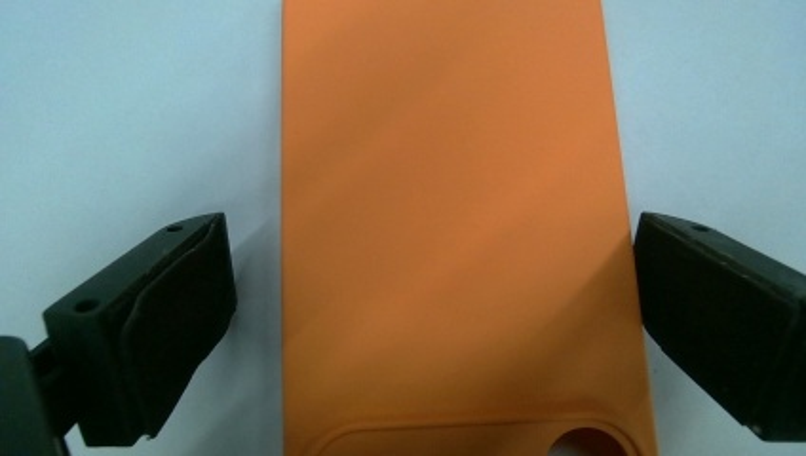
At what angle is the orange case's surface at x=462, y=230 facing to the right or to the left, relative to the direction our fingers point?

to the right by 1°

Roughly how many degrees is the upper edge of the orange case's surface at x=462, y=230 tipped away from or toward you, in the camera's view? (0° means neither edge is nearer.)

away from me by 8°

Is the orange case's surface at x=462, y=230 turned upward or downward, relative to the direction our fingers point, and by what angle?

upward by 26°

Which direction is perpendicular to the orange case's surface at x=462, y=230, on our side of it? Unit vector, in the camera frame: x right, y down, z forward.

(0.01, -0.15, -0.99)

